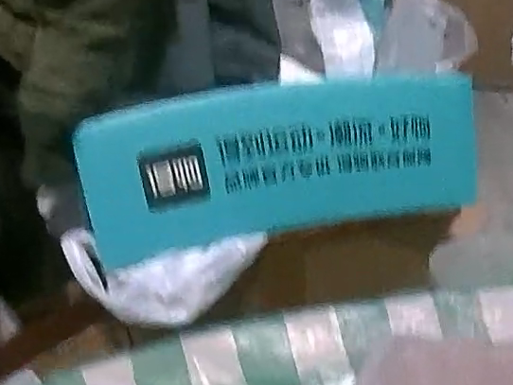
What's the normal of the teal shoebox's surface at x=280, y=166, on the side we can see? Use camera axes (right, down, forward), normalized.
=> [0.22, 0.18, -0.96]
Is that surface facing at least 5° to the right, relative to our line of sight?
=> yes
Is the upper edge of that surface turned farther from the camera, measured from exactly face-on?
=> no
